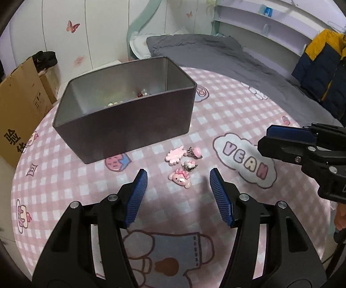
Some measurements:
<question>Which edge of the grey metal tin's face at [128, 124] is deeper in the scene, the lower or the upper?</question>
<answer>lower</answer>
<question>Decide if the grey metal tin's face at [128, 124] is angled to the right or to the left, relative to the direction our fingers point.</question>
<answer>right</answer>
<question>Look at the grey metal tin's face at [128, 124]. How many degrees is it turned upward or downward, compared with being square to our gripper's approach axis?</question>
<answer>38 degrees down</answer>
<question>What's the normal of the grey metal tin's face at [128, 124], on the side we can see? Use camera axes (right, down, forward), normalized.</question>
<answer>x=0.39, y=0.77, z=-0.51</answer>
